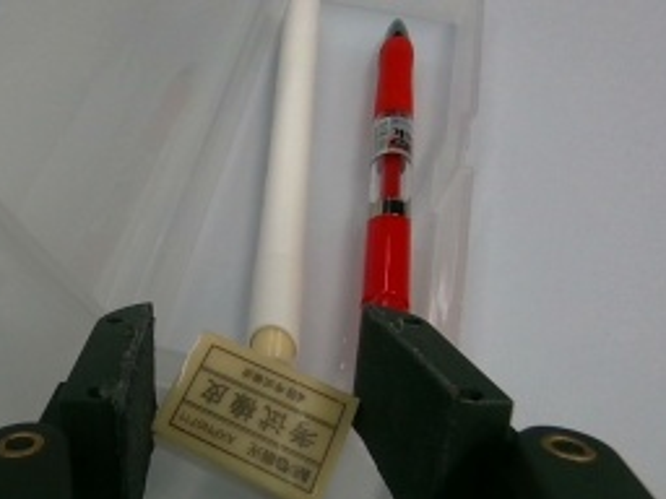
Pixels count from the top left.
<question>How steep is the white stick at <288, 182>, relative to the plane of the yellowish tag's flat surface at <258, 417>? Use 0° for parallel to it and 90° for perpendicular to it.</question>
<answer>11°</answer>
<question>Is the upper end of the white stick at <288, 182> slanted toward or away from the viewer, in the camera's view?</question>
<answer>Away</answer>
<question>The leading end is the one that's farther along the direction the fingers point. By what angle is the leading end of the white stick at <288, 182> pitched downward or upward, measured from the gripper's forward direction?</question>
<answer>Up by 43°</answer>
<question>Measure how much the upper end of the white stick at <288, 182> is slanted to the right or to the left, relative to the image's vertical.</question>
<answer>Right by 5°</answer>
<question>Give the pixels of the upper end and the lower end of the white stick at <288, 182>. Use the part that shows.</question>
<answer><303, 0> and <274, 342></answer>
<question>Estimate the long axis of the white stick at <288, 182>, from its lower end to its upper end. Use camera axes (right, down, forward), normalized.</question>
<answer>x=0.02, y=-0.81, z=0.59</answer>
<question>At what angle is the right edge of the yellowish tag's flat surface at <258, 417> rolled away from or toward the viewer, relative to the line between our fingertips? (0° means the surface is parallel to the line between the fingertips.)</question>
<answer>Toward by 3°</answer>
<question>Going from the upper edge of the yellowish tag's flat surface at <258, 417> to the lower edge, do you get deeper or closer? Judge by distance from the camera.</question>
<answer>Closer</answer>
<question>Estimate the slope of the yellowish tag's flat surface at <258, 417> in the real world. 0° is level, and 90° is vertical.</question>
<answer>10°</answer>
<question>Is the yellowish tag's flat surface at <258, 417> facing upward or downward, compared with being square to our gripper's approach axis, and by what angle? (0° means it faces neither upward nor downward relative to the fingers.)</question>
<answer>Up by 36°</answer>
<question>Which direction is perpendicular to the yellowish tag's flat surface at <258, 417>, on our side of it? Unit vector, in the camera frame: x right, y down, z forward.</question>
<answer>x=0.15, y=-0.42, z=-0.90</answer>
